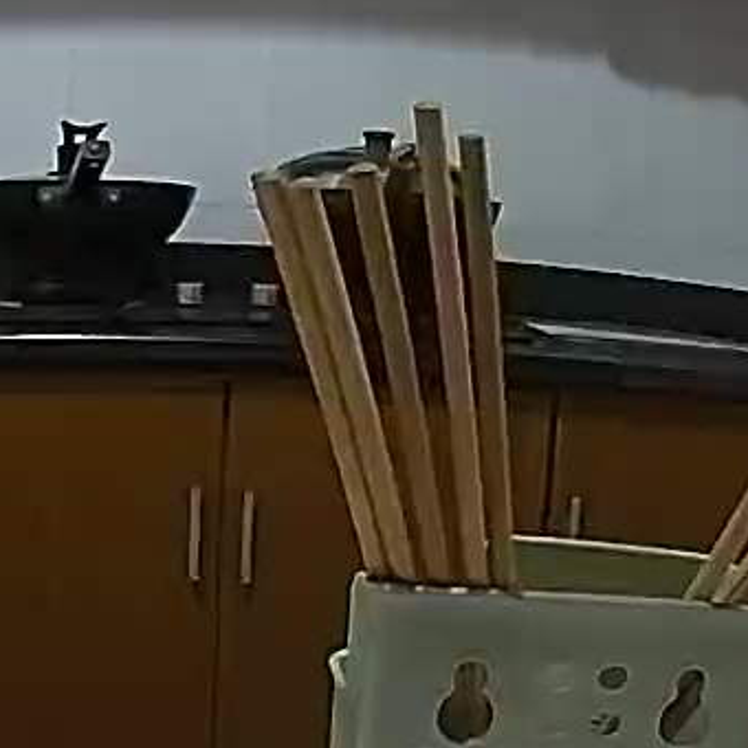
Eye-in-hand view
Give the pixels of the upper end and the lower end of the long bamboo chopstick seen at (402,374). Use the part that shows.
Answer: (363,166) and (435,583)
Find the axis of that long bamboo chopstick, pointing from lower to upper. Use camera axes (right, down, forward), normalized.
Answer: x=-0.15, y=-0.89, z=-0.42
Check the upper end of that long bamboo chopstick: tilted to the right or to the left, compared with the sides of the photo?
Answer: To the left
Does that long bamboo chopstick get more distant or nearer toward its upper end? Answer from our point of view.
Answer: Nearer
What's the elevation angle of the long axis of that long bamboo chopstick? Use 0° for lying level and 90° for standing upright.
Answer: 66°
